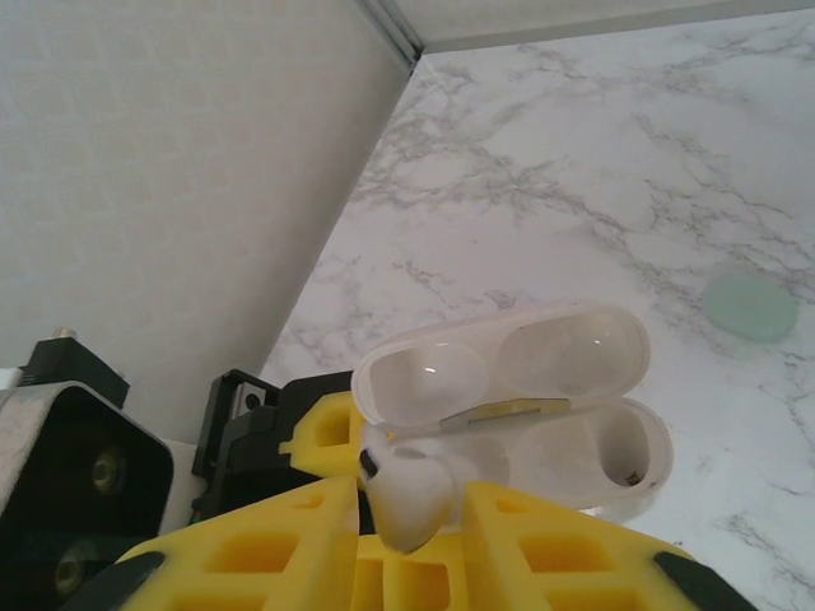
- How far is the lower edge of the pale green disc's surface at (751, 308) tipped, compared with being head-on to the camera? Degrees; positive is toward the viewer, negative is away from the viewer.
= 22
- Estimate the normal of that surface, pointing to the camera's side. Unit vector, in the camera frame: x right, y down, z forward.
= x=-0.56, y=-0.38, z=-0.74
